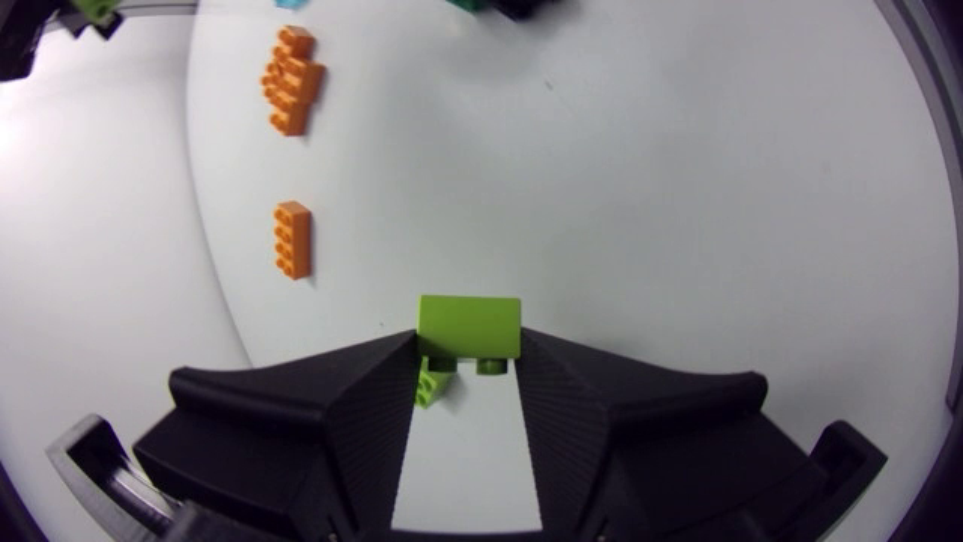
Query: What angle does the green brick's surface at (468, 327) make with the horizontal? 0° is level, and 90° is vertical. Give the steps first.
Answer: Normal (right, down, forward): x=0.03, y=-0.20, z=-0.98
Up: x=-0.54, y=0.27, z=-0.80
Result: 45 degrees
